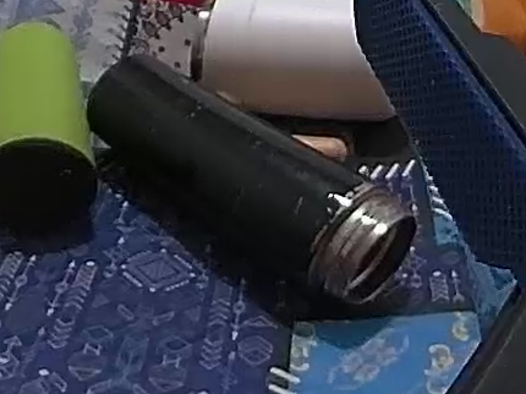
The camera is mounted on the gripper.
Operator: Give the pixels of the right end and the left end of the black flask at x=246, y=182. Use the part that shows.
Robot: x=397, y=274 and x=97, y=80
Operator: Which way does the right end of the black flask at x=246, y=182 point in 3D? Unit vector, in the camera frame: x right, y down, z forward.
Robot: x=0.70, y=0.49, z=-0.52
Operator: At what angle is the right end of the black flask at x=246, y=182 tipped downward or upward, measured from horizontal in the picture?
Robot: 33 degrees down
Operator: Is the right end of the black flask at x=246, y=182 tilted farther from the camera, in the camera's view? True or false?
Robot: false
